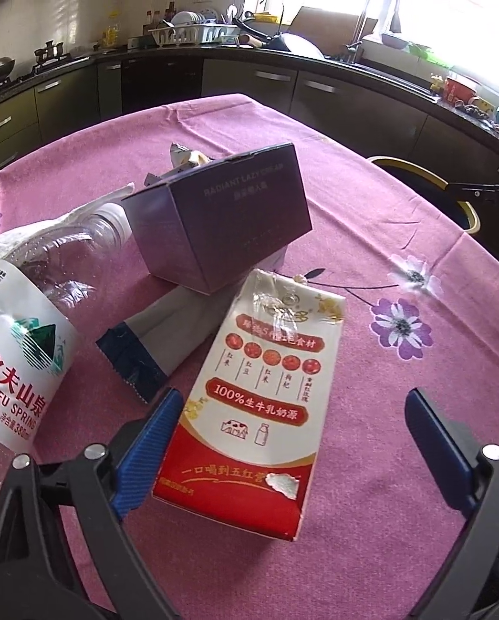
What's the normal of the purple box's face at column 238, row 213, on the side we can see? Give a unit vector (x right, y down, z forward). x=0.63, y=0.22, z=-0.75
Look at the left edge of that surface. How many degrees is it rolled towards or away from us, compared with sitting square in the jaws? 46° towards
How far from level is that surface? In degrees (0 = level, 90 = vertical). 59°
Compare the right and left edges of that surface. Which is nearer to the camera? left
